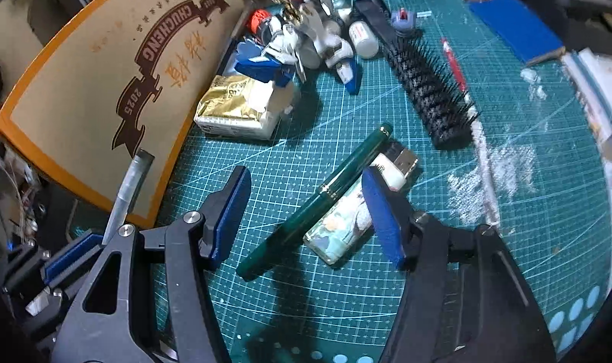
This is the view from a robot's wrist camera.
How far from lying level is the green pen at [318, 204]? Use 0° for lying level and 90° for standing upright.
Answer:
5 degrees
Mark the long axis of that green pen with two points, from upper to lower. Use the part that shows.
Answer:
[388, 122] and [241, 278]
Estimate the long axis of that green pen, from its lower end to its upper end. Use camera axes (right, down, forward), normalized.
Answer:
x=0.68, y=-0.74, z=0.01
